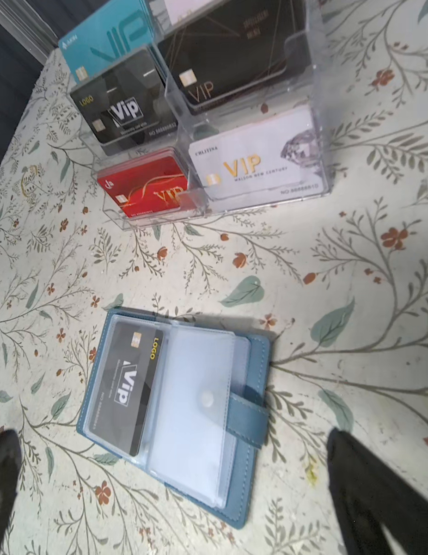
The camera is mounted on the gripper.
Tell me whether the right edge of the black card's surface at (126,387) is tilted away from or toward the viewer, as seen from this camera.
Toward

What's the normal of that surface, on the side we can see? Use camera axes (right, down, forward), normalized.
x=-0.48, y=-0.29, z=-0.83

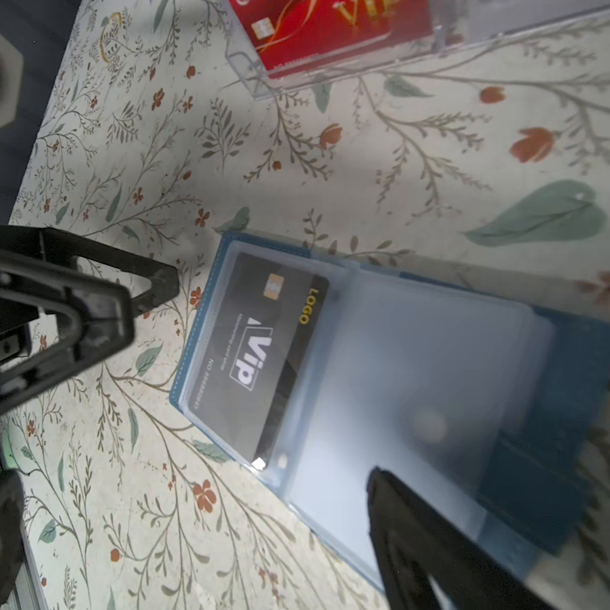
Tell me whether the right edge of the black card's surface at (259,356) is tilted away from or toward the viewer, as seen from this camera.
Toward

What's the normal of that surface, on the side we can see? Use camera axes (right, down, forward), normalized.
x=-0.47, y=-0.16, z=-0.87

